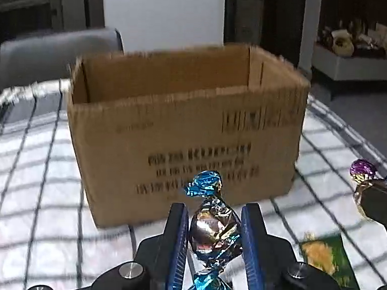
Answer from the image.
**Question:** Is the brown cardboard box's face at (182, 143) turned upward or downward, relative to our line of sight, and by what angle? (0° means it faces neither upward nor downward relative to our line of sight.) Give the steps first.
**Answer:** Normal (right, down, forward): x=0.24, y=0.55, z=-0.80
Result: 34° down

